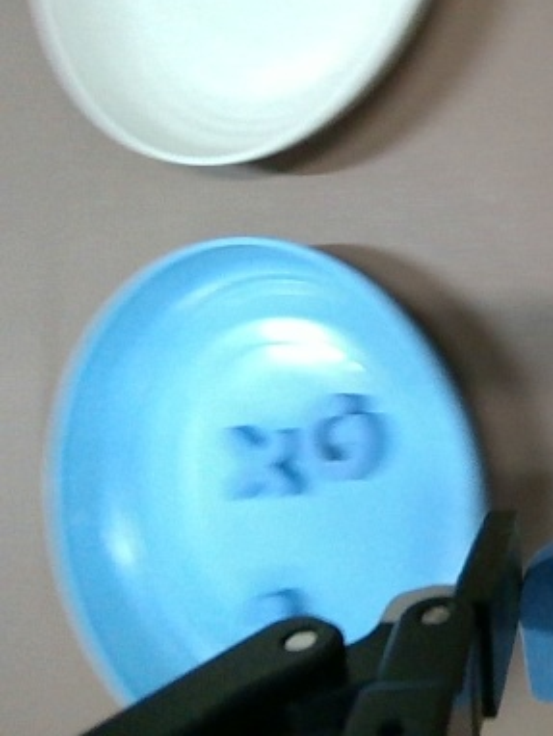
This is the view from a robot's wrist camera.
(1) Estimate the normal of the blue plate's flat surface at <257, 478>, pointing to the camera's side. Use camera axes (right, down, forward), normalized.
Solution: [-0.70, 0.10, -0.70]
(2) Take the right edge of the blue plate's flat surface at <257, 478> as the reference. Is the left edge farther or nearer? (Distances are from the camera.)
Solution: farther
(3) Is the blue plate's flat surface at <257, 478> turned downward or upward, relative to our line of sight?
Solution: downward
